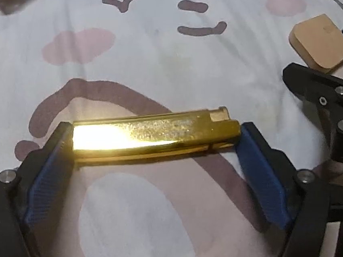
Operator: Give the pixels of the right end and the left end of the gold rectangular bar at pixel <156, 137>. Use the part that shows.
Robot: <239, 123> and <72, 145>
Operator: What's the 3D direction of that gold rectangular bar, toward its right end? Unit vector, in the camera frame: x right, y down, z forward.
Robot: [0.99, -0.13, 0.09]
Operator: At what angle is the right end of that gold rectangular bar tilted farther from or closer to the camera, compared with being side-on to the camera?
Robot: 2 degrees farther from the camera
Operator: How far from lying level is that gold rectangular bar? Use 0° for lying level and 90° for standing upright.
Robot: 3 degrees
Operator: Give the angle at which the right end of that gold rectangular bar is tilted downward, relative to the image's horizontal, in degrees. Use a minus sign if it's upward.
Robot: -7
